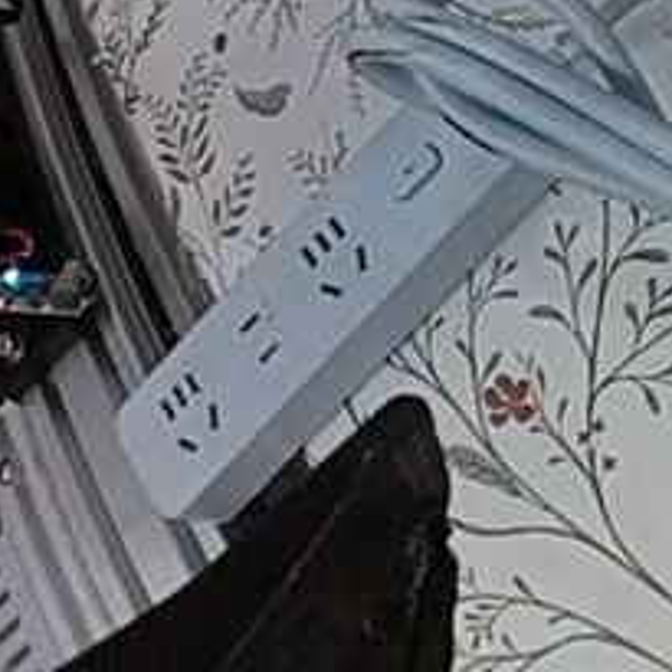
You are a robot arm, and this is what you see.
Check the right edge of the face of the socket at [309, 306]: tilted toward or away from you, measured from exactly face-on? toward
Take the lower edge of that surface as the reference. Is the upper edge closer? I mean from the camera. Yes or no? no
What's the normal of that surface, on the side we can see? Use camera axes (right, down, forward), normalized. [-0.55, -0.22, -0.80]
